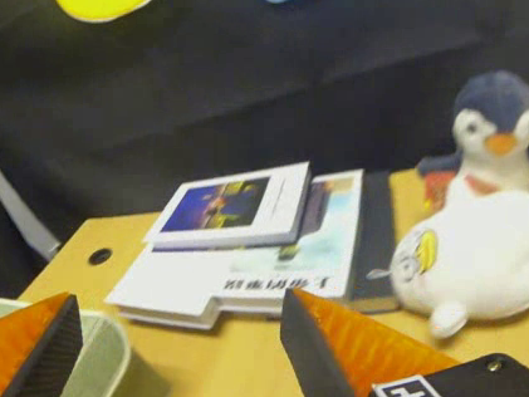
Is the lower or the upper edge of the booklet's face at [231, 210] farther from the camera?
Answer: the upper edge
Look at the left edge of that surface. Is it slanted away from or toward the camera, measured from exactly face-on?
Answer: away from the camera
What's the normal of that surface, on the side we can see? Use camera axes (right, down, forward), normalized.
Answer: (-0.36, -0.72, -0.59)
